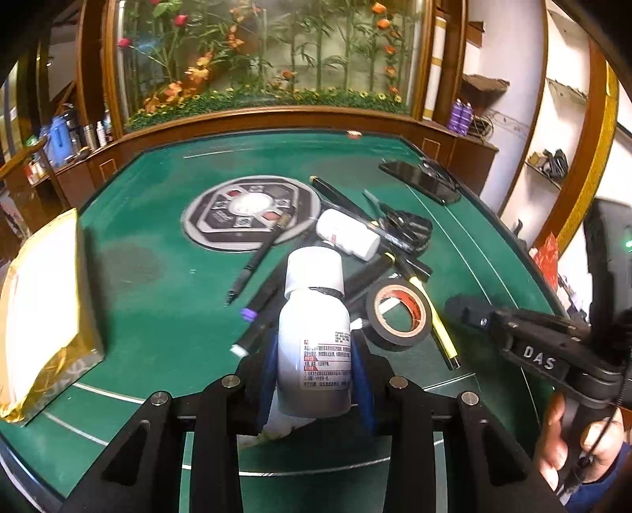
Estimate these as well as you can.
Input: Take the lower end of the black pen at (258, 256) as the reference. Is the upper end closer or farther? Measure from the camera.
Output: Farther
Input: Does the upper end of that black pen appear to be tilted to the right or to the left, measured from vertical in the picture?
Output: To the right
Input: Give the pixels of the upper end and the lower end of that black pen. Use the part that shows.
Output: (294, 207) and (225, 306)
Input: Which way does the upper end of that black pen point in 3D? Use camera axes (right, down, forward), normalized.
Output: x=0.30, y=-0.64, z=0.71
